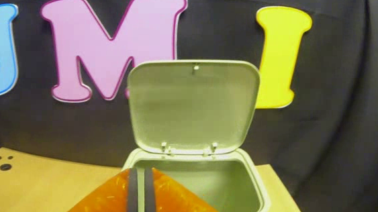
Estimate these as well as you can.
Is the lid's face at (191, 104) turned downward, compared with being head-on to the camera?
yes

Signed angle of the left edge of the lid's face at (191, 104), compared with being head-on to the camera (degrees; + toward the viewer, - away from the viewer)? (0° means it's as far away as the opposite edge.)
1

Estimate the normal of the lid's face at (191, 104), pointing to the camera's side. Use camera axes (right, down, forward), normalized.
x=0.01, y=0.43, z=-0.90

